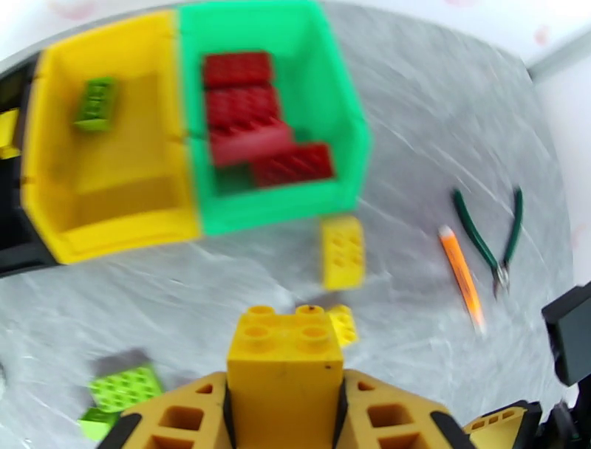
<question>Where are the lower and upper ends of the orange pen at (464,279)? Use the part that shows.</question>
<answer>(482,333) and (443,226)</answer>
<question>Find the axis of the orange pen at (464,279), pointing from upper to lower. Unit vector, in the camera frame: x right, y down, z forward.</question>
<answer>[0.48, 0.87, 0.02]</answer>
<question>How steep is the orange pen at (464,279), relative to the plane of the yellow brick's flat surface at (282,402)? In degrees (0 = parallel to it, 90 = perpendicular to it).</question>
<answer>4 deg</answer>
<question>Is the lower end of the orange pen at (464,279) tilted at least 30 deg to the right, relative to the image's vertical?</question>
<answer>no</answer>
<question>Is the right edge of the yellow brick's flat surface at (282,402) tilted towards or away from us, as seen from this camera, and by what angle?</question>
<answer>1 deg away</answer>
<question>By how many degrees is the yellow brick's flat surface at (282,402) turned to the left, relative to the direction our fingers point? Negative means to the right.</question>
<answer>-1</answer>
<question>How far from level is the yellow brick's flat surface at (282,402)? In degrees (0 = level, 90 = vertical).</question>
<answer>15 deg</answer>
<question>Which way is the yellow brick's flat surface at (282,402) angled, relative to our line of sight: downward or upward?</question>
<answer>down</answer>
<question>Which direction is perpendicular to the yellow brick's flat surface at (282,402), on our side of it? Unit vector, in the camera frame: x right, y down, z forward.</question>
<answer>[0.05, 0.08, -1.00]</answer>
